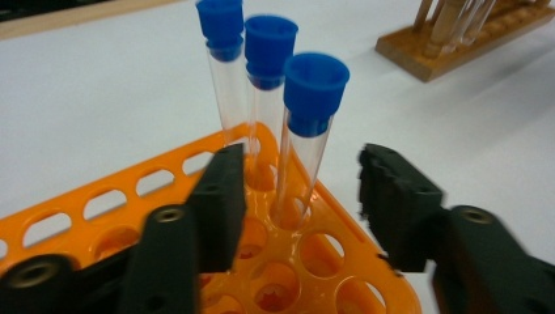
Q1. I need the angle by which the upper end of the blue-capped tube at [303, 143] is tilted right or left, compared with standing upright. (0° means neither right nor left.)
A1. 2° right.

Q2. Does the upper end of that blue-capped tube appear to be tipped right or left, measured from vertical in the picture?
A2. Right.

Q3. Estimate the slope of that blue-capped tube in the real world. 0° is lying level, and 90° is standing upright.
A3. 88°.

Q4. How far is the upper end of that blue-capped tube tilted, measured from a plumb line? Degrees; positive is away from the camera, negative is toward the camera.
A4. 1

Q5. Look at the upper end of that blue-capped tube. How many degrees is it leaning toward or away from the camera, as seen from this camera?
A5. 52° toward.

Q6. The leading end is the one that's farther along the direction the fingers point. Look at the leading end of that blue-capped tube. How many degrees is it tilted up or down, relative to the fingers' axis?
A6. 57° down.

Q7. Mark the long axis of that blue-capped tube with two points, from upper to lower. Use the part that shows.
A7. [319, 53] and [286, 229]

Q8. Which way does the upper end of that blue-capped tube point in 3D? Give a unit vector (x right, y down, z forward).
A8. [0.06, -0.64, -0.77]

